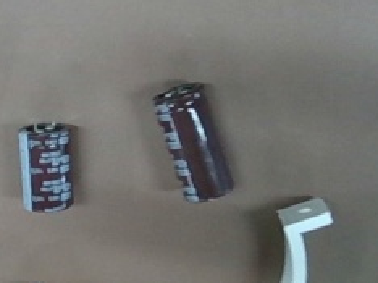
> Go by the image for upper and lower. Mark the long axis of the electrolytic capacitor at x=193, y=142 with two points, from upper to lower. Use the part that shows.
x=175, y=86 and x=210, y=199
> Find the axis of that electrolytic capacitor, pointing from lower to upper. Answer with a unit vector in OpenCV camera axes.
(-0.29, -0.93, -0.21)
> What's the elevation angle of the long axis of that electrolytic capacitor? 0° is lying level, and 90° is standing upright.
3 deg
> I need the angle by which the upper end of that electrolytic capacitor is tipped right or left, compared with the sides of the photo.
left by 17 deg
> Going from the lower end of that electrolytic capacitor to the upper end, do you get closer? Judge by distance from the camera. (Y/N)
Y
